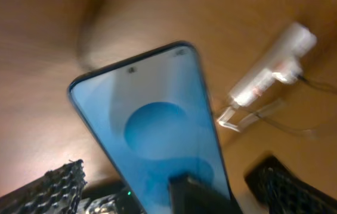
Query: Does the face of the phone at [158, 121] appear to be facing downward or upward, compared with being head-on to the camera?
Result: Downward.
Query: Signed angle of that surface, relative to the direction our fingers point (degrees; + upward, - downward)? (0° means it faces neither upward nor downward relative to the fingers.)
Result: 0
